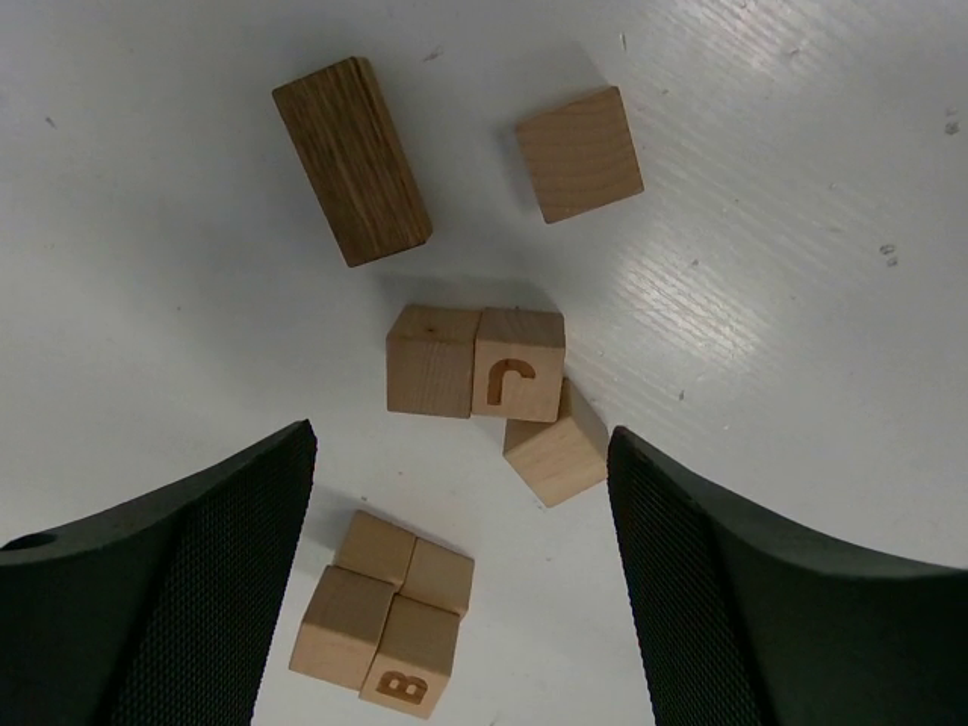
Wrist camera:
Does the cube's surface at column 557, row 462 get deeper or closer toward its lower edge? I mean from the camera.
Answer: deeper
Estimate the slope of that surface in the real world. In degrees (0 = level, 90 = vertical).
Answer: 1°
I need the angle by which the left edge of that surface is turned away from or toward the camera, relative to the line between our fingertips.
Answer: 5° away from the camera
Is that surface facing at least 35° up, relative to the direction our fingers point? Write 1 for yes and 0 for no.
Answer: 0
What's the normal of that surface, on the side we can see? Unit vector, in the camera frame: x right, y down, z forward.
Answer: x=-0.09, y=0.43, z=-0.90
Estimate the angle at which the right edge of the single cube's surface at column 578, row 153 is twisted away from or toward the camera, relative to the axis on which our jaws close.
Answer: 5° toward the camera
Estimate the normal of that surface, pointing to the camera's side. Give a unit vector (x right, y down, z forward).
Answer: x=-0.09, y=0.45, z=-0.89
